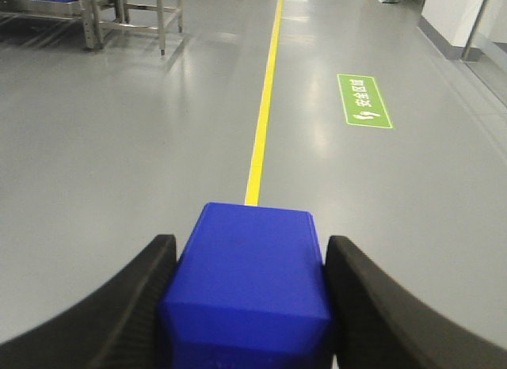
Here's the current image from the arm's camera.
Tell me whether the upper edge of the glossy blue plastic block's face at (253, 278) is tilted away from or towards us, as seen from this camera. away
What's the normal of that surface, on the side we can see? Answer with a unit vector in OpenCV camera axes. (0.08, -0.96, -0.27)
